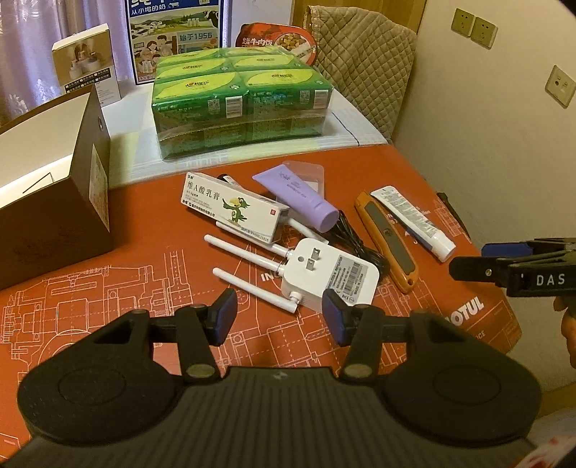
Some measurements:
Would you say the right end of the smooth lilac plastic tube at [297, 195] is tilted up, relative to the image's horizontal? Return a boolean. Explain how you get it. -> Ends: right [333, 226]; left [261, 166]
Result: false
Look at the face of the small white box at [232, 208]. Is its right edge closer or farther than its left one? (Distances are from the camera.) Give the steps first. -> Normal (right, down, forward): (-0.37, 0.14, -0.92)
Result: closer
